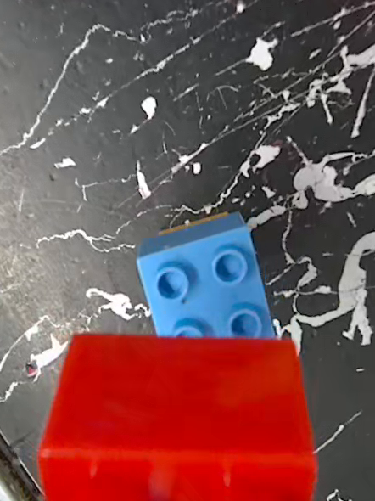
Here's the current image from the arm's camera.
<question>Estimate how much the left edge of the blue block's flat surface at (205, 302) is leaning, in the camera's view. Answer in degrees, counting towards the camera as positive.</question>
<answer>5</answer>
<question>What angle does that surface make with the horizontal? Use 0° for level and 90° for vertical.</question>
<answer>4 deg</answer>
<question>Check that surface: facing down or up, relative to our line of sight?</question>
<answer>down</answer>
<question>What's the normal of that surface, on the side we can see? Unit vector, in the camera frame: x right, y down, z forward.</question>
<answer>(0.04, 0.18, -0.98)</answer>
